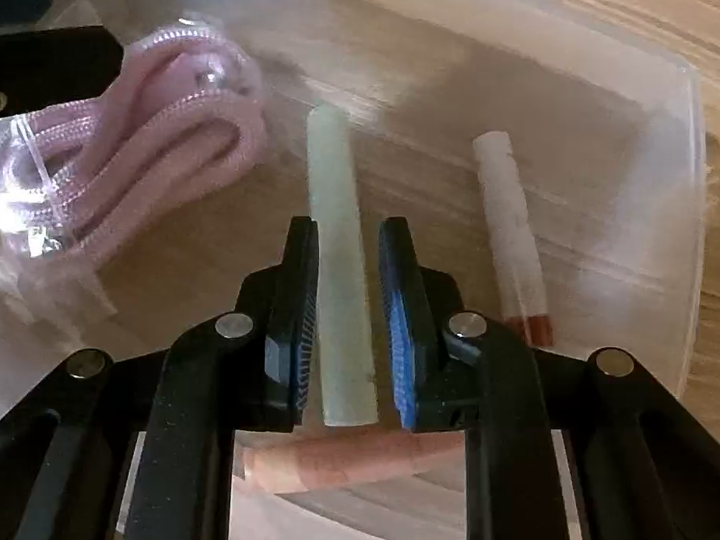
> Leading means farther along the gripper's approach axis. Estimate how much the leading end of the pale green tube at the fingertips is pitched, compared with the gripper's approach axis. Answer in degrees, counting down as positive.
-39
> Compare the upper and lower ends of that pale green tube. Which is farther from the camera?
The upper end.
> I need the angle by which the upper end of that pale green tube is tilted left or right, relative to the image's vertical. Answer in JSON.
{"direction": "left", "degrees": 5}
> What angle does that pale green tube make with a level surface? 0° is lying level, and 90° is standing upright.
1°.
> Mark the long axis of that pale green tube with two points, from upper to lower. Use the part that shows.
(326, 104) and (355, 426)
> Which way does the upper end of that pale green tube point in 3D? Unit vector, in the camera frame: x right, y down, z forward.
[-0.10, -0.95, 0.30]
